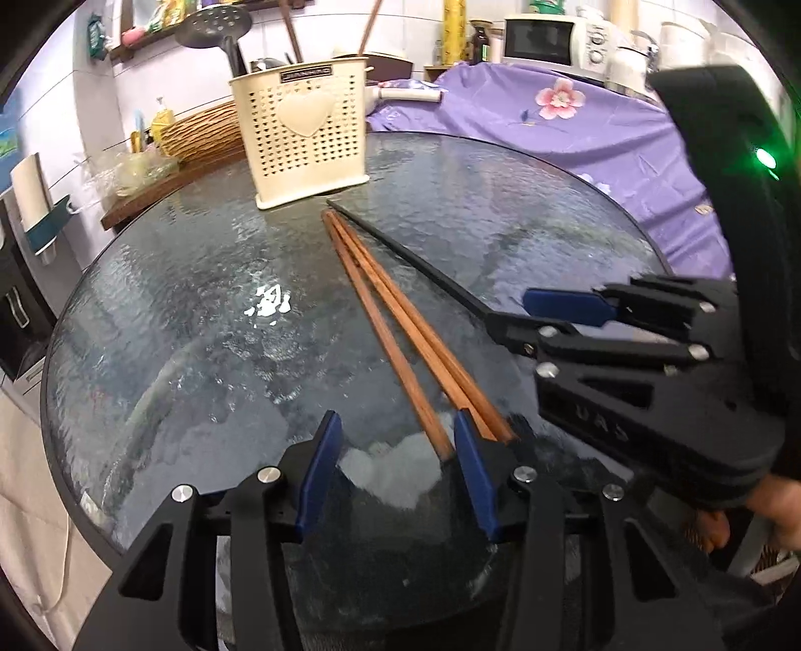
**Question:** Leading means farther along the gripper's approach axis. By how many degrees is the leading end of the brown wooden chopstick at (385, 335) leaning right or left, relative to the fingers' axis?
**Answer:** left by 26 degrees

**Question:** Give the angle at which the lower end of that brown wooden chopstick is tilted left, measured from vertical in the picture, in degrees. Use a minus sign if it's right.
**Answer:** -27

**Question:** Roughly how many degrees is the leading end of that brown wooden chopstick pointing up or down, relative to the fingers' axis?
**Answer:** up by 33 degrees

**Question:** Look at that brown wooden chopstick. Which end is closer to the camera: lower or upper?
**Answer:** the lower end

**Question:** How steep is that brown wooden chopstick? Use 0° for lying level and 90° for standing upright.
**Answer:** 1 degree

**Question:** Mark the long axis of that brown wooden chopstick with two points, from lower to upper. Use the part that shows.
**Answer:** (449, 458) and (322, 212)

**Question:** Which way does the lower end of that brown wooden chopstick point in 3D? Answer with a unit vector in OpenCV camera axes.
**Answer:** (0.38, 0.67, -0.64)

